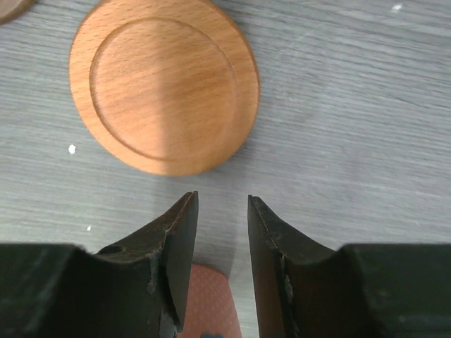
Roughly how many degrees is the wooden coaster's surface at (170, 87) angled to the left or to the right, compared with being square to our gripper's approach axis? 0 deg
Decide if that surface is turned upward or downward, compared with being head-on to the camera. down
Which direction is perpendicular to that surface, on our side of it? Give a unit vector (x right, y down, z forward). [-0.01, 0.55, -0.84]
